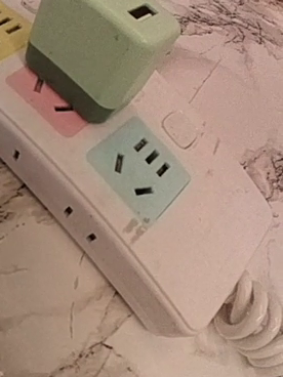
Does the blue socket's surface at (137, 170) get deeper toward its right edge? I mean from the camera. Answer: yep
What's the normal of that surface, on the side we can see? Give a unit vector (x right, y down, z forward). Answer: [0.48, -0.36, -0.80]
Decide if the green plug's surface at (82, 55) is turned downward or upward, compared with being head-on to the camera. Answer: down
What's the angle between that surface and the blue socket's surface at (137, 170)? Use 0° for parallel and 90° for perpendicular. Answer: 88 degrees
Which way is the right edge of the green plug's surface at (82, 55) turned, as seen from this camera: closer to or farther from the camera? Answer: closer
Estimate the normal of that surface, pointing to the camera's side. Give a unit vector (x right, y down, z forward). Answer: [-0.56, 0.54, -0.62]
